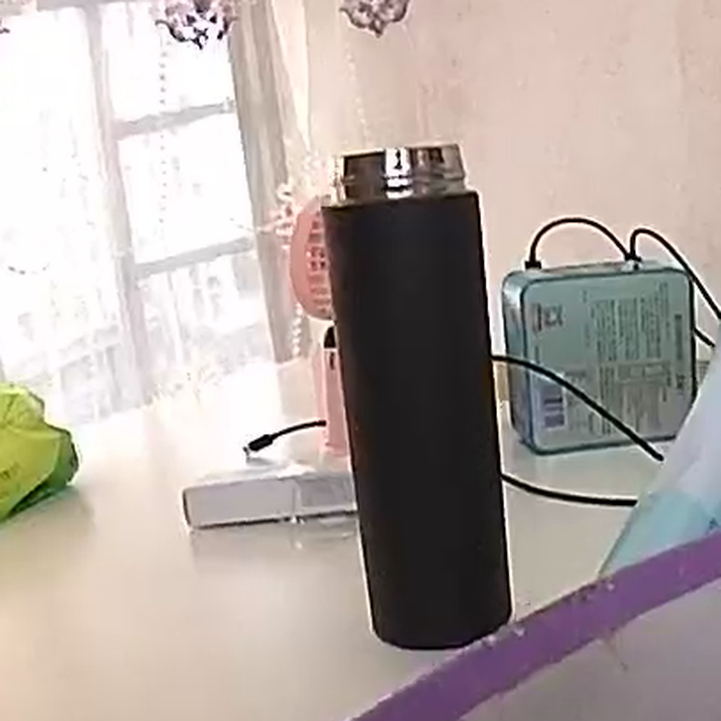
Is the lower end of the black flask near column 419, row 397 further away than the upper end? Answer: Yes
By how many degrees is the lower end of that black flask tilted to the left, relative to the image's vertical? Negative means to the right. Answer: -6
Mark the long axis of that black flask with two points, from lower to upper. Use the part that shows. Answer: column 447, row 648 and column 391, row 148
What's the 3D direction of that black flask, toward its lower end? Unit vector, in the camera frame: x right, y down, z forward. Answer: x=0.13, y=0.98, z=0.18
